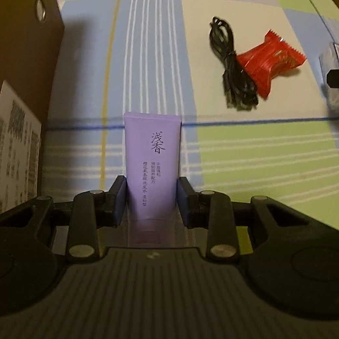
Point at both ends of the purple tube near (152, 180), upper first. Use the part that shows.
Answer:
(154, 111) and (150, 247)
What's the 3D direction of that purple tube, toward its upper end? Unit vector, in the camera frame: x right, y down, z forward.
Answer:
[0.04, -0.96, -0.26]
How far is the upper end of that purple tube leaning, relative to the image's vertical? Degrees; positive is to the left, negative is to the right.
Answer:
-2
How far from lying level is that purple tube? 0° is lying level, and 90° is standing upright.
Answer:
30°
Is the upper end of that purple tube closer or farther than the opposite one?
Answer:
closer
